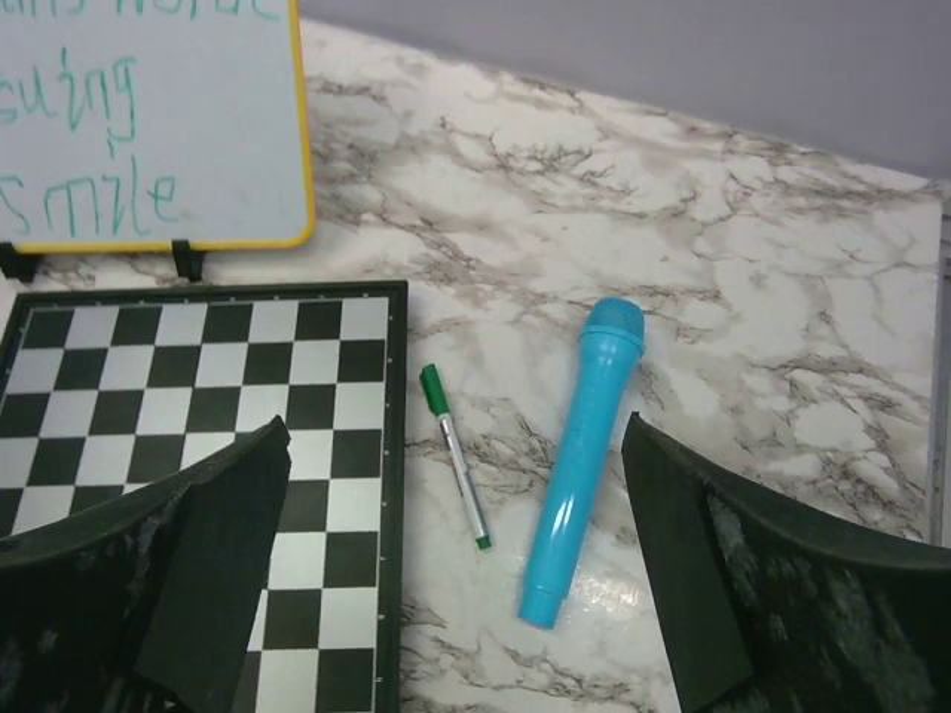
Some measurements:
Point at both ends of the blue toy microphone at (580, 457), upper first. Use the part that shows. (620, 298) and (538, 626)
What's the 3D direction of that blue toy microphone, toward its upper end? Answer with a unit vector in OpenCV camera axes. [0.29, -0.90, 0.32]
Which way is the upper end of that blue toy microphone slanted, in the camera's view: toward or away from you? Away
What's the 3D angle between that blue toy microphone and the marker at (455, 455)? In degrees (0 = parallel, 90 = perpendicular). 36°
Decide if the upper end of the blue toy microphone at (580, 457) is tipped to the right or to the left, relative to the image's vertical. Right
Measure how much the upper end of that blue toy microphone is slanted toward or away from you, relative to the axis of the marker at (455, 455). Away by 3°
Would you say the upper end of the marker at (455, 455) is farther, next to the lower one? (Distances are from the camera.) Yes
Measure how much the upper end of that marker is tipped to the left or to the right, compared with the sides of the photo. Left by 18°
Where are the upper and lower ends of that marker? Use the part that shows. (426, 365) and (487, 548)
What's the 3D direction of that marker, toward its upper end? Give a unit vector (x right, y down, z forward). [-0.32, -0.87, 0.36]
